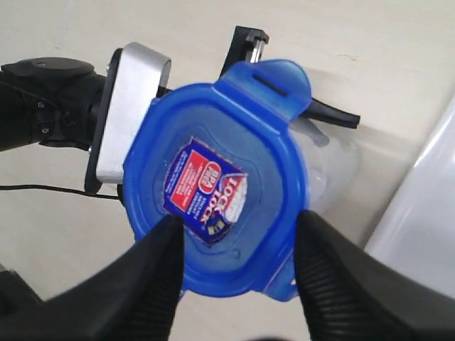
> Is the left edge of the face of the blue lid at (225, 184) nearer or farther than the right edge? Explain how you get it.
Normal (right, down, forward): [-0.48, 0.09, -0.87]
Result: Farther.
